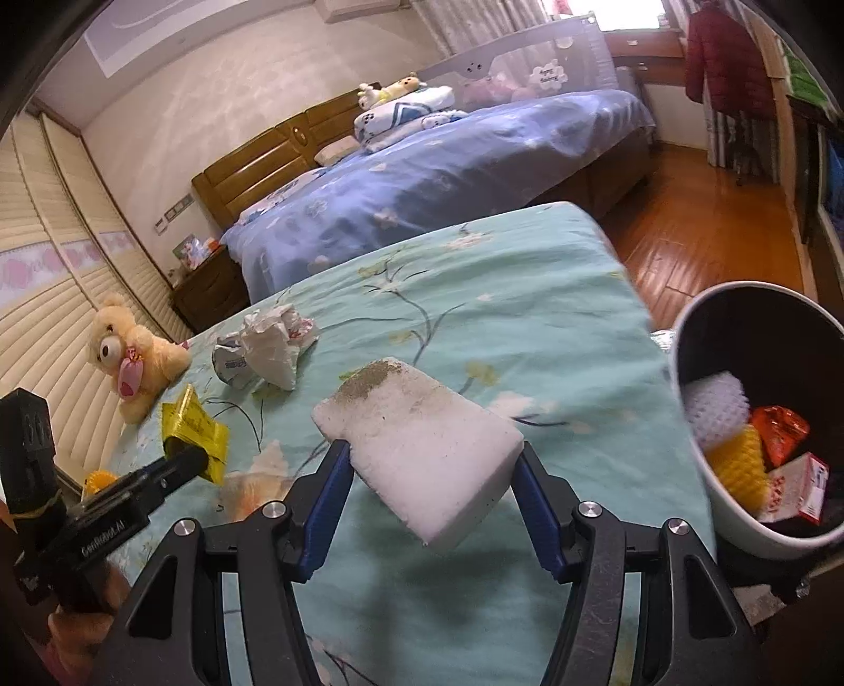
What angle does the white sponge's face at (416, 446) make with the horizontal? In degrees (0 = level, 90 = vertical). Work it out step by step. Normal (right, down, forward): [-0.25, -0.73, -0.63]
Up: [-0.40, -0.68, -0.61]
Result: 9 deg
